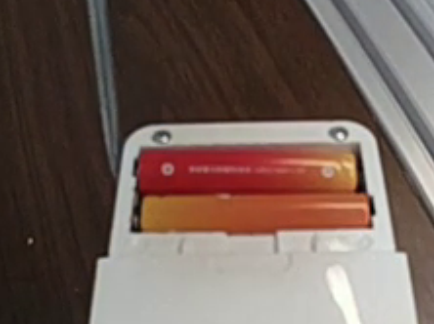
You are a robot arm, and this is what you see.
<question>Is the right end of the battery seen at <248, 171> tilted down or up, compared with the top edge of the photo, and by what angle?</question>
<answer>Up by 1°</answer>
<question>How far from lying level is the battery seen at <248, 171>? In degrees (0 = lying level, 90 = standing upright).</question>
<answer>3°</answer>
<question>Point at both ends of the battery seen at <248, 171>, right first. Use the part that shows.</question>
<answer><358, 168> and <137, 174></answer>
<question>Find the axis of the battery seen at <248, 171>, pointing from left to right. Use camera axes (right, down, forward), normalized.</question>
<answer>[1.00, -0.03, -0.02]</answer>
